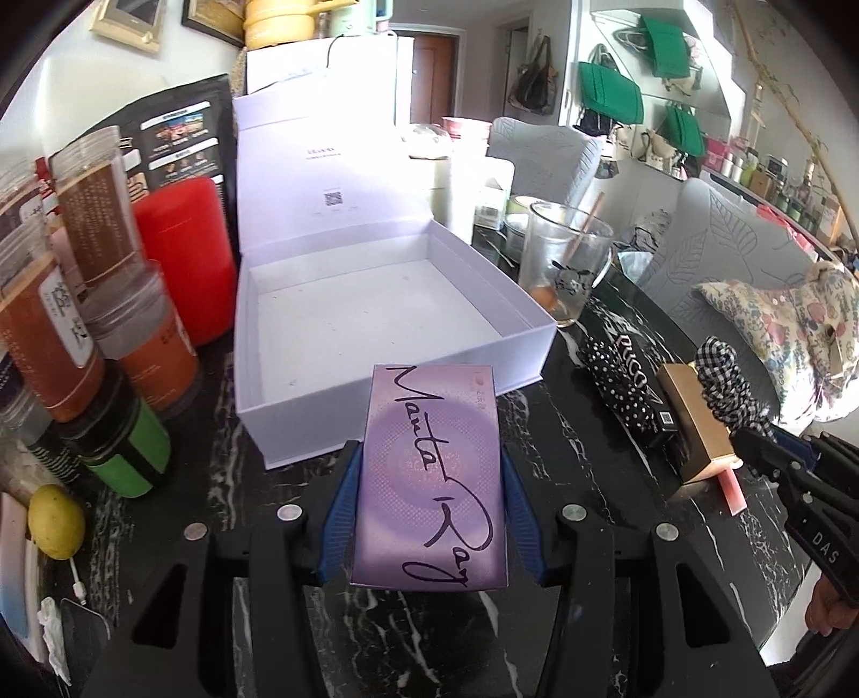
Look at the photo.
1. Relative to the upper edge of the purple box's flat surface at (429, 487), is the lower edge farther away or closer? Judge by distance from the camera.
Closer
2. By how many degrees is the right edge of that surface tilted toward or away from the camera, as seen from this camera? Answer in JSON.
{"direction": "away", "degrees": 1}
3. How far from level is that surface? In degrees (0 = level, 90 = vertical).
8°
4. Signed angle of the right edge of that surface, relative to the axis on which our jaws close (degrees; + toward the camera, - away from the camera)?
0
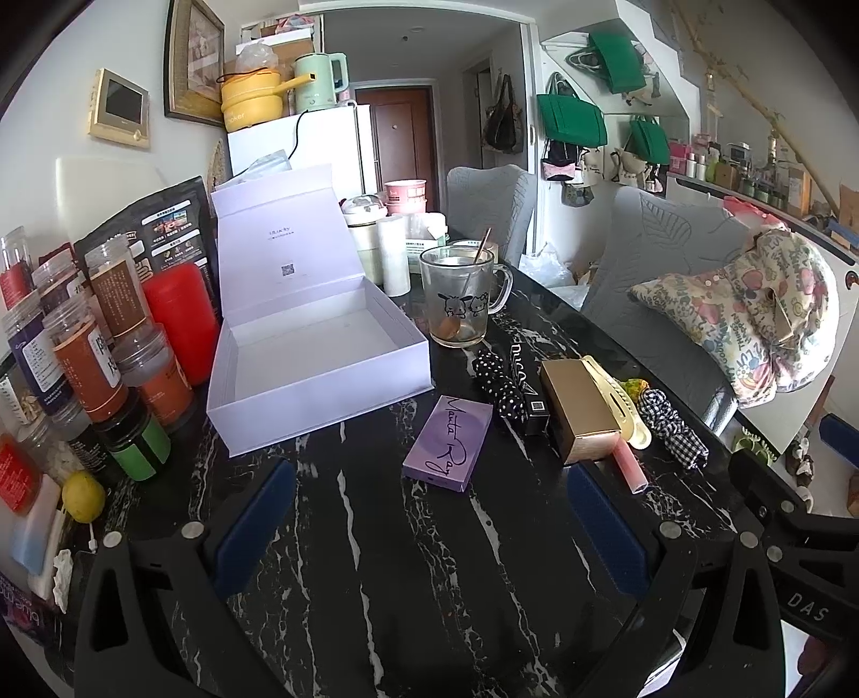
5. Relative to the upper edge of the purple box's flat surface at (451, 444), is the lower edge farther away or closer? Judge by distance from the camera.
Closer
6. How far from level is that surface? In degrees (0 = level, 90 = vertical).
0°
